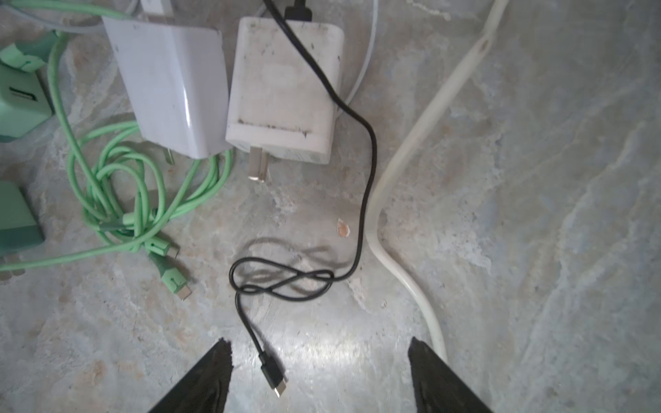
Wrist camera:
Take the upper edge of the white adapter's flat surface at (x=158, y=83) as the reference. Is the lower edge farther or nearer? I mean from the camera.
Farther.

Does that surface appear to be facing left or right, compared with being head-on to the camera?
Left.

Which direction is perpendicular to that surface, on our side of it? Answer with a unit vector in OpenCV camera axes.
[-0.33, 0.51, -0.80]

